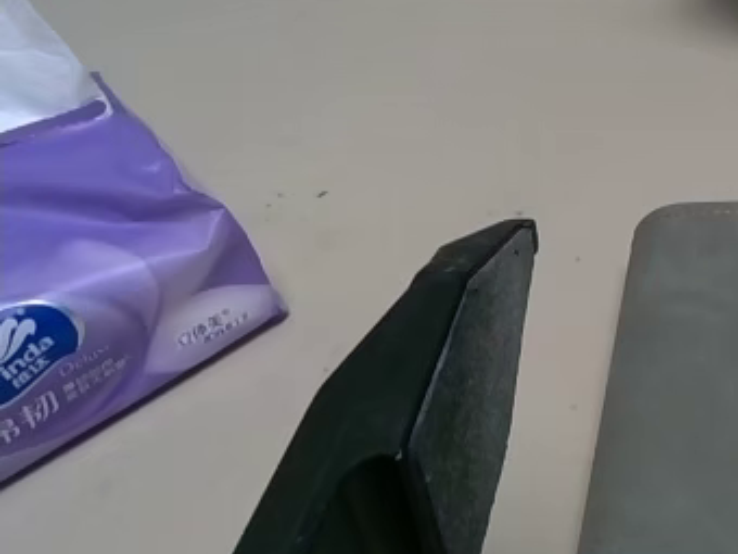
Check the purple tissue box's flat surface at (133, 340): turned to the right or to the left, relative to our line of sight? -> right
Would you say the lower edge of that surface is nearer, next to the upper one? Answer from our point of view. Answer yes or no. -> no
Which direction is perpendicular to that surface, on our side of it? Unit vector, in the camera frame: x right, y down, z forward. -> [0.52, 0.43, -0.74]
